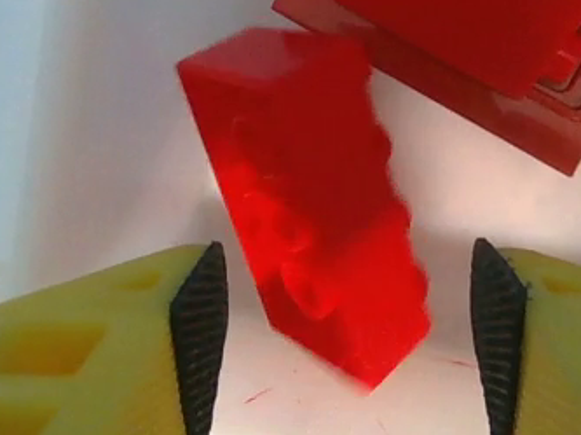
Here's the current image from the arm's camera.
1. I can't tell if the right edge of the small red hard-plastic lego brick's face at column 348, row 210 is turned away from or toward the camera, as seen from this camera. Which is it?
Away from the camera.
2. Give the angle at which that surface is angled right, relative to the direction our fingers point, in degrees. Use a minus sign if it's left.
32
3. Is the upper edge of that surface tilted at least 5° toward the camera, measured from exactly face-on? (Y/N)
Y
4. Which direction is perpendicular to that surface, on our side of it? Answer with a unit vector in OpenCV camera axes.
(0.41, 0.23, -0.88)
